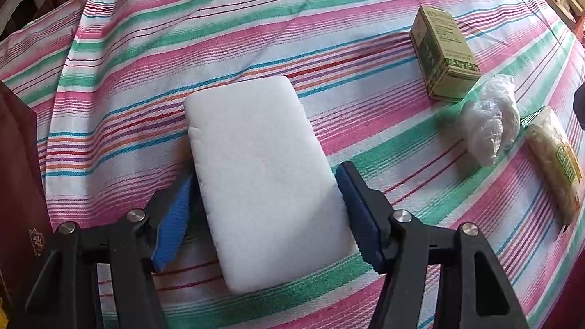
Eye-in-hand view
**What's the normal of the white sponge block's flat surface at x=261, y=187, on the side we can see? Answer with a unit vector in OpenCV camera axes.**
x=0.14, y=-0.37, z=-0.92

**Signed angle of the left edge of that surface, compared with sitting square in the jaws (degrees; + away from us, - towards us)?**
-2

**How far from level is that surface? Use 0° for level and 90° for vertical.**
4°

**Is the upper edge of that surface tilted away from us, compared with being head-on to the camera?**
yes

